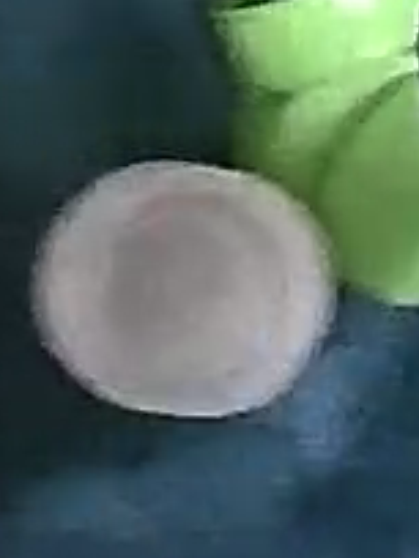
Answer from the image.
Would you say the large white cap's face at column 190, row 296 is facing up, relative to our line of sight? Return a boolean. False
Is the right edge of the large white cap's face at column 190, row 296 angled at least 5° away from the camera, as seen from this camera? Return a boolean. True
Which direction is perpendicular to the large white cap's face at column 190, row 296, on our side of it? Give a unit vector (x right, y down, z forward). [0.26, 0.25, -0.93]
